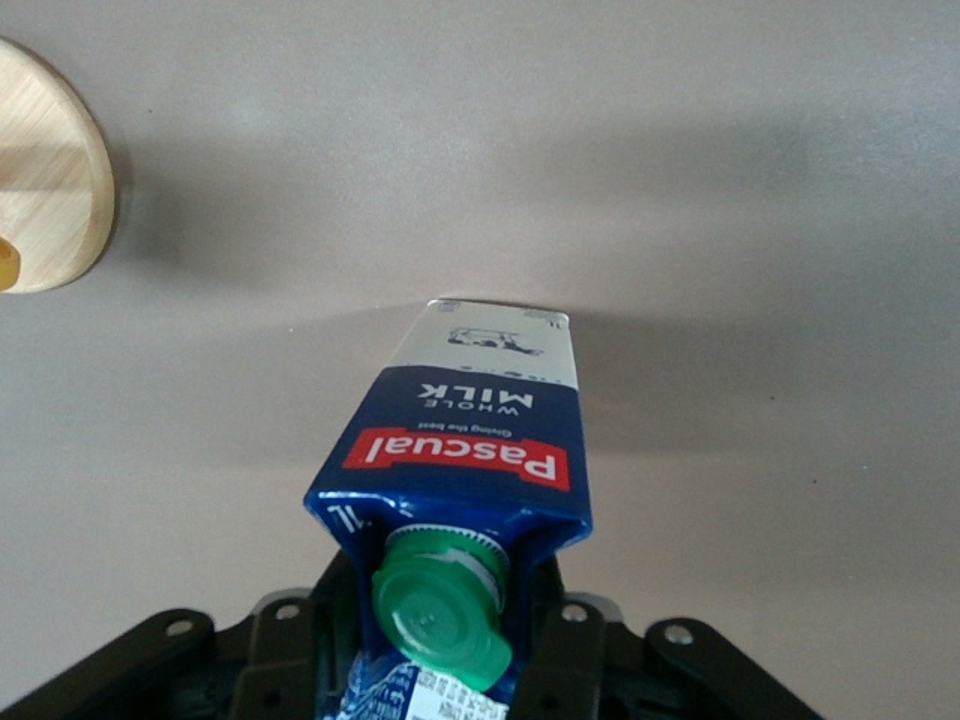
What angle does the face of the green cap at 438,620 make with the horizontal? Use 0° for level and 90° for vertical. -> 9 deg.
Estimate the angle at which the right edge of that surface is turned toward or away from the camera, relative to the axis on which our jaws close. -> Toward the camera by 12 deg.
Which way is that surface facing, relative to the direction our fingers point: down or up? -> Down.
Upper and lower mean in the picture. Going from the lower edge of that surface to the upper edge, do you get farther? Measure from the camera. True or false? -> False.
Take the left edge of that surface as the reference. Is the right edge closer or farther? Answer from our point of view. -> Closer.
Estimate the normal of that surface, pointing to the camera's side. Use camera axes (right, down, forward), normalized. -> x=-0.22, y=0.22, z=-0.95
